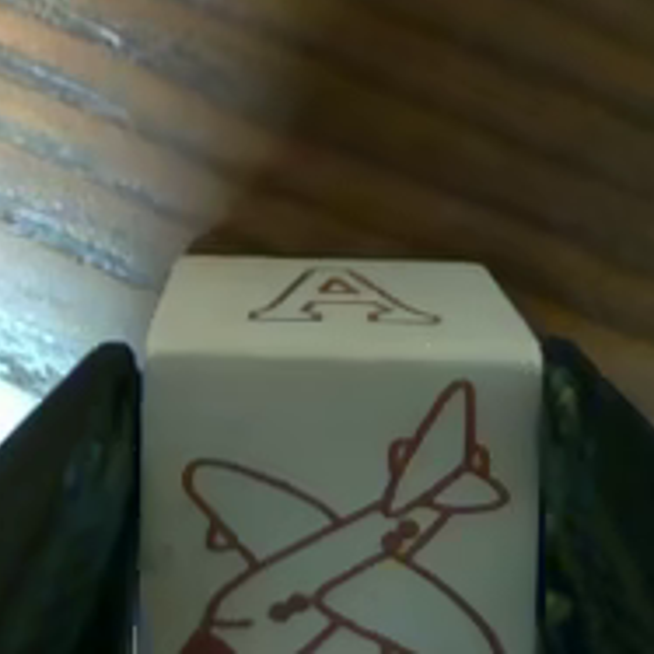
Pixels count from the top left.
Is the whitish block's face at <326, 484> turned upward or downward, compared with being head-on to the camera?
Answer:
down
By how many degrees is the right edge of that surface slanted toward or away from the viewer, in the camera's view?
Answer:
away by 1°
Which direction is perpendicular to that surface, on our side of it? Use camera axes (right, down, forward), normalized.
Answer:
(0.01, 0.25, -0.97)
